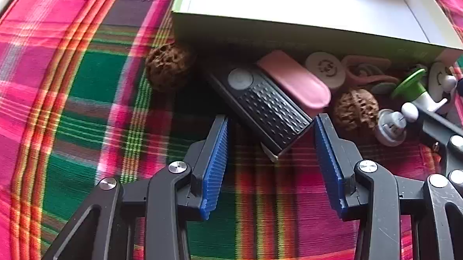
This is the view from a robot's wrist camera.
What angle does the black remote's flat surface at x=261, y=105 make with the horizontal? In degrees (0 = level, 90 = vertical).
5 degrees
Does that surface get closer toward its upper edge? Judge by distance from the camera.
no
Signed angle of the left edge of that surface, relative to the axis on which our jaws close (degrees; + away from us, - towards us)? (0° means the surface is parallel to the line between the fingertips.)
-6
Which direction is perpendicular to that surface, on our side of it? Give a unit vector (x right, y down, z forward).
[-0.03, -0.36, -0.93]
